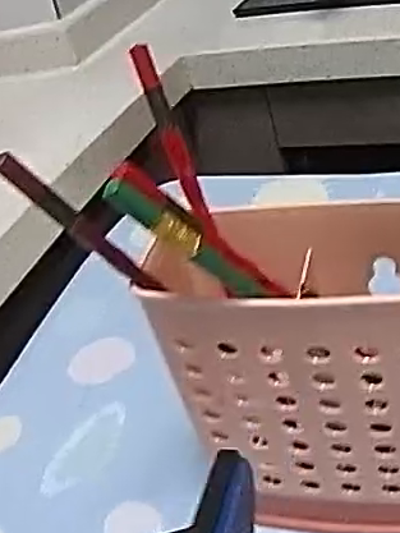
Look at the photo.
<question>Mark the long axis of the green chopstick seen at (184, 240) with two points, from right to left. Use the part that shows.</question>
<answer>(263, 298) and (106, 182)</answer>
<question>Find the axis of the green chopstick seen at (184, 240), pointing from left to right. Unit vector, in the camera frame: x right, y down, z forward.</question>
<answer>x=0.69, y=0.50, z=0.52</answer>
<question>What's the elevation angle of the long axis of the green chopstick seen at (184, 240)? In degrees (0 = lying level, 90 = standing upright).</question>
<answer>60 degrees</answer>
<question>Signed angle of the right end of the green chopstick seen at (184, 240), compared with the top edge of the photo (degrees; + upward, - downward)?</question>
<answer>-36</answer>
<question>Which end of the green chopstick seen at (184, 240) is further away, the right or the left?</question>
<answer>the right end</answer>
